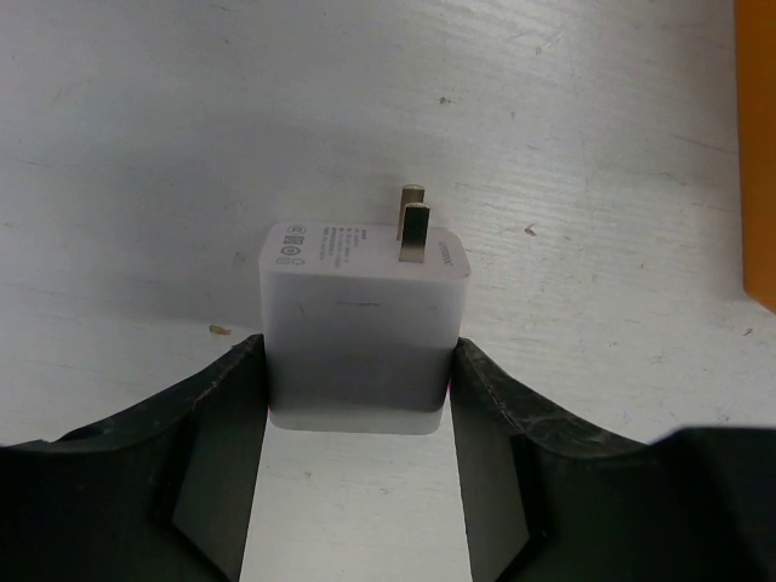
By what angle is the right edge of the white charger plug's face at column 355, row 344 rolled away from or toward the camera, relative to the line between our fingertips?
away by 1 degree
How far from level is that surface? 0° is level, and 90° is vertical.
2 degrees
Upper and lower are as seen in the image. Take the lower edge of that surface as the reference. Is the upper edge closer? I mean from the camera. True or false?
true
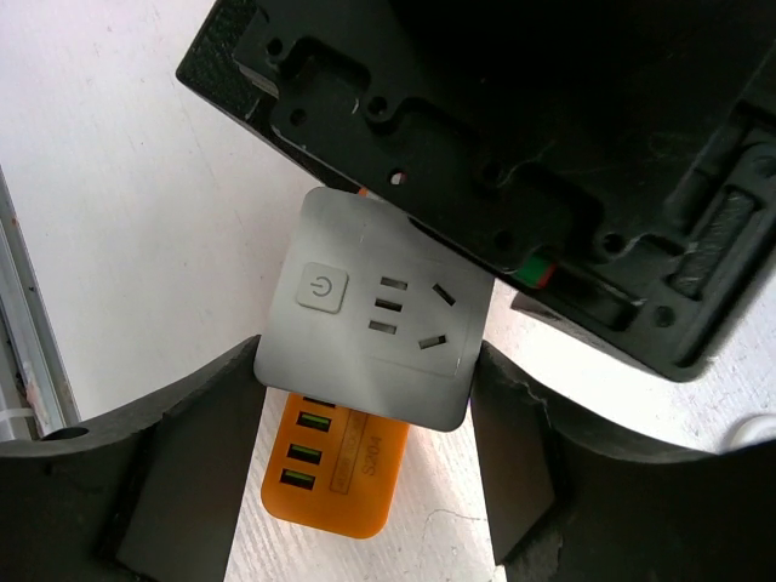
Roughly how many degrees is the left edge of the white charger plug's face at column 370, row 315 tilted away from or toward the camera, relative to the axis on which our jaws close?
toward by 1 degree
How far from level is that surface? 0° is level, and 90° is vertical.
3 degrees
